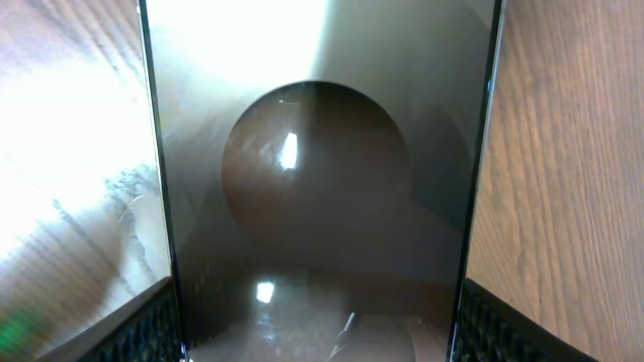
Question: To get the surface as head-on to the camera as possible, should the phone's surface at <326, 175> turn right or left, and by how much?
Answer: 0°

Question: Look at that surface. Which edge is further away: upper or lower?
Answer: lower

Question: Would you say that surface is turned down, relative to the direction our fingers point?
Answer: no

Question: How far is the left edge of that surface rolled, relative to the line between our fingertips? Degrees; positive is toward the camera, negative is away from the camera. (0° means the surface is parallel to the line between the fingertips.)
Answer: -1

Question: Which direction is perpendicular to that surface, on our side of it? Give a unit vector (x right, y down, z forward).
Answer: (-0.02, 0.27, -0.96)

